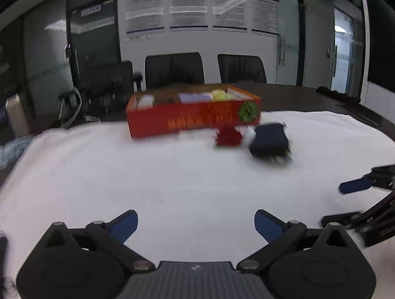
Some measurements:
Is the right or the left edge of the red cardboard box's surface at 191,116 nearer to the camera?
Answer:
Left
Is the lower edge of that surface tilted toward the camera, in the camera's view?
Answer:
No
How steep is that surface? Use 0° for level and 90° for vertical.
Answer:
88 degrees
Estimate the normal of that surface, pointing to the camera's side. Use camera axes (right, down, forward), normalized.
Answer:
[0.25, 0.46, -0.85]
